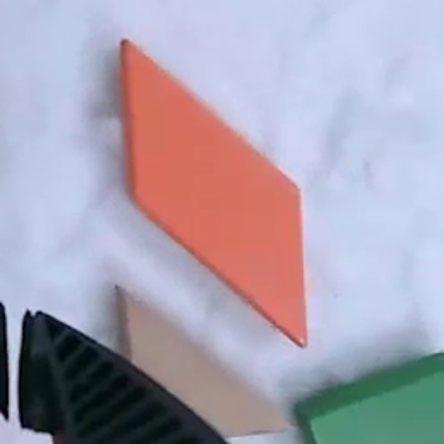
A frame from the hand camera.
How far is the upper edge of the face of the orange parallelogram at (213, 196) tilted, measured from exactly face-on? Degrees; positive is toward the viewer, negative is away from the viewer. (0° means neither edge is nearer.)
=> -2
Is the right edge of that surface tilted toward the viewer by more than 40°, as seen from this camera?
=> no
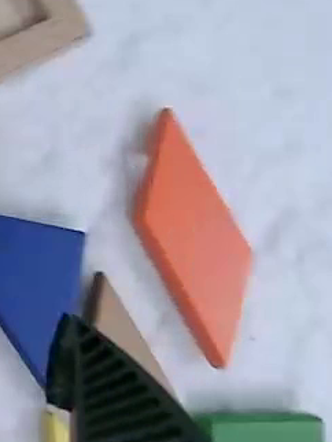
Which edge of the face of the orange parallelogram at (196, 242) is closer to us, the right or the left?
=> the left edge
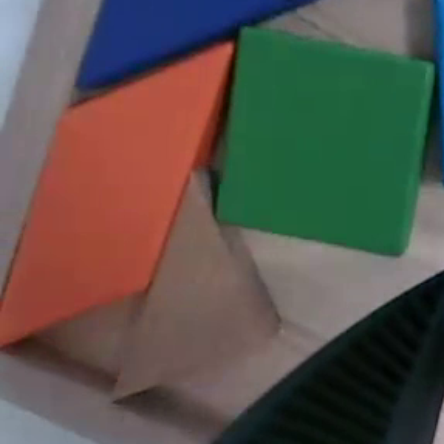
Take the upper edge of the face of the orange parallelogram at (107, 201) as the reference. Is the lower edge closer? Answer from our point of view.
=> no
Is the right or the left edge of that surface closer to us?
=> the right edge
